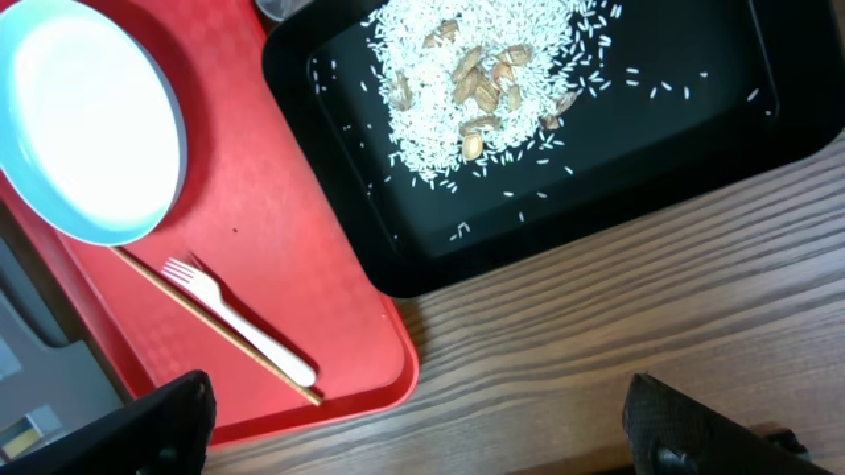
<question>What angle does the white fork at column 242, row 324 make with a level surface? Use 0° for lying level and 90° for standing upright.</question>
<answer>2°</answer>
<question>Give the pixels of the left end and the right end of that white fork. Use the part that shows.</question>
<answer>column 169, row 259 and column 312, row 385</answer>
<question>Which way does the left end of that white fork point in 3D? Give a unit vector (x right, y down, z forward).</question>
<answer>(-0.75, -0.66, -0.02)</answer>
